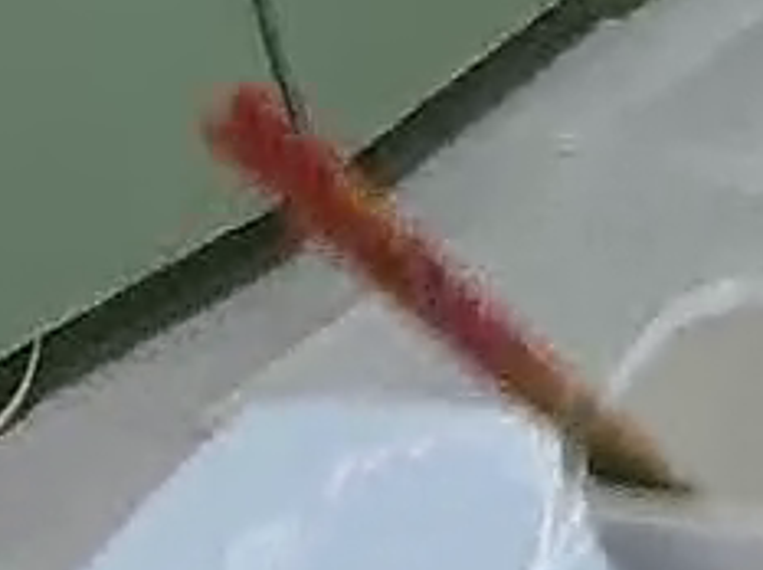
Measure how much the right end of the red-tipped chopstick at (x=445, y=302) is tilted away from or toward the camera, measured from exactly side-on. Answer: 26° away
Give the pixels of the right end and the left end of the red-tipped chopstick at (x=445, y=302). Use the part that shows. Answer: (x=676, y=498) and (x=220, y=102)
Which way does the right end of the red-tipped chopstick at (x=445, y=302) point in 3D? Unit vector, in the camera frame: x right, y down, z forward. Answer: [0.70, 0.59, 0.40]
